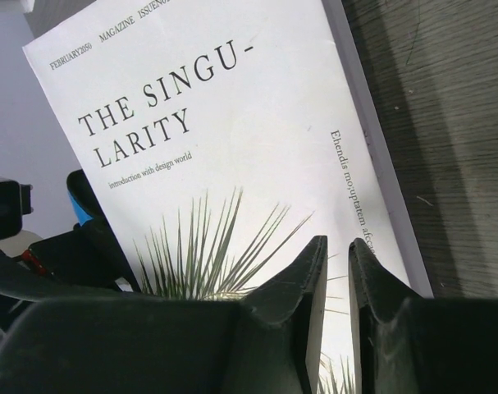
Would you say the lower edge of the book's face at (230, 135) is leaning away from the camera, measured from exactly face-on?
yes
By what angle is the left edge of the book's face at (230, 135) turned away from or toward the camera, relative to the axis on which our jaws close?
18 degrees away
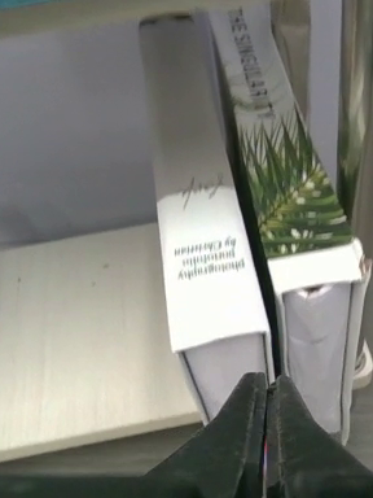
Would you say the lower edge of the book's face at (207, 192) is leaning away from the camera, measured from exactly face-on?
no
